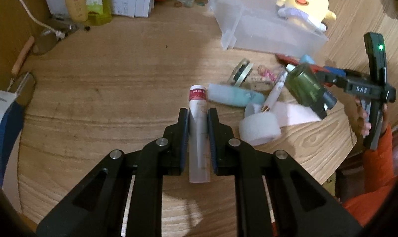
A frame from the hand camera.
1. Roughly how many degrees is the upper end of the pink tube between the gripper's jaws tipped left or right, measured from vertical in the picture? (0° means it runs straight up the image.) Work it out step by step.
Ends: upper (198, 84); lower (199, 183)
Result: Left by 1°
